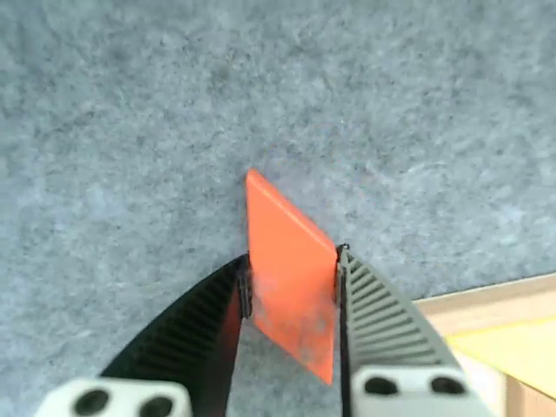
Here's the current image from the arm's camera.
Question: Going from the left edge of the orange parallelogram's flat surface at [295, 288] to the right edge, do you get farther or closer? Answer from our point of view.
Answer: closer

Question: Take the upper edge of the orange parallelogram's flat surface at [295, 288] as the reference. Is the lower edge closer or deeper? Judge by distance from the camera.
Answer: deeper

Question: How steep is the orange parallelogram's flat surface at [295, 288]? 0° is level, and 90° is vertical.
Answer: 8°

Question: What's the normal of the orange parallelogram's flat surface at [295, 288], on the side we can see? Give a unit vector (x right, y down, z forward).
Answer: [-0.15, 0.44, -0.88]

